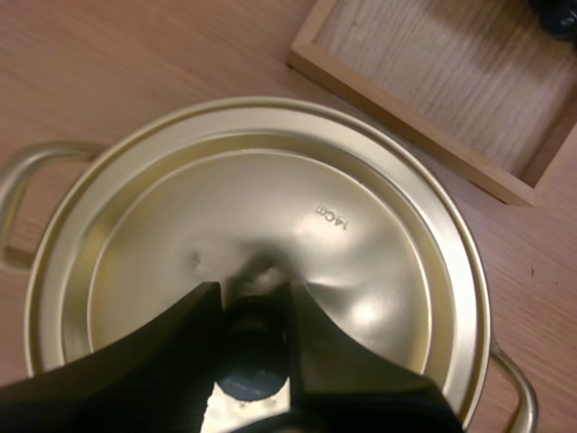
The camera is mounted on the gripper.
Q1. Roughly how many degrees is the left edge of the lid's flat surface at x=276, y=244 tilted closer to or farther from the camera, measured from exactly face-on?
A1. Farther from the camera by 2 degrees

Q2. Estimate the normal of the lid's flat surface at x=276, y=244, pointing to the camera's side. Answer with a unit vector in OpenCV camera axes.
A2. x=0.00, y=0.06, z=-1.00

